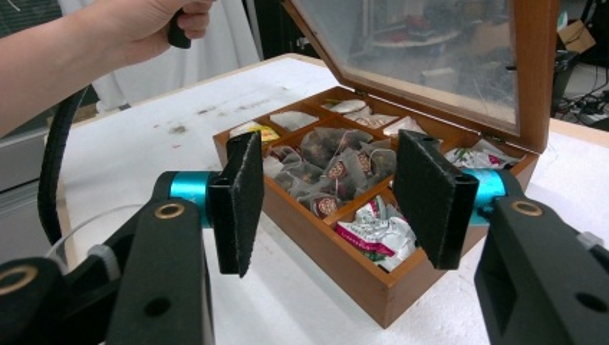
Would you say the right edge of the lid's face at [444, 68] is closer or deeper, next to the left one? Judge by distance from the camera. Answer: closer
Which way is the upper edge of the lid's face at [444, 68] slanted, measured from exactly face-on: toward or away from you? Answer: toward
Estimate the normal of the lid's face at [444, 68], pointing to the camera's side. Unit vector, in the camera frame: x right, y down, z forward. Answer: x=-0.65, y=0.75, z=-0.10
